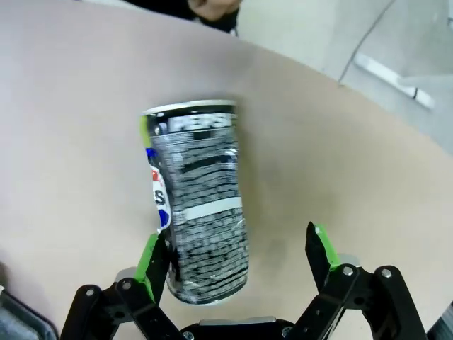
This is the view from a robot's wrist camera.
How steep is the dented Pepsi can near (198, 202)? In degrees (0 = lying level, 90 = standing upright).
8 degrees
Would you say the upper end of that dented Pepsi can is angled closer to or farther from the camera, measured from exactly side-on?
Closer
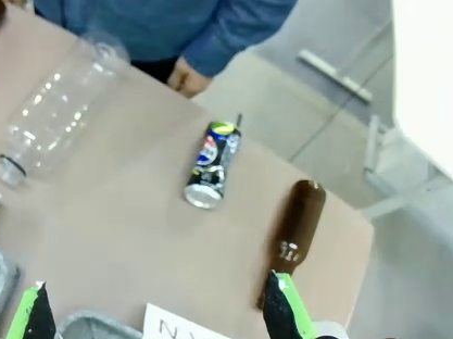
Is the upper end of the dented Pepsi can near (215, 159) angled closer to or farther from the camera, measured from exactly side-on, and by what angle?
31 degrees farther
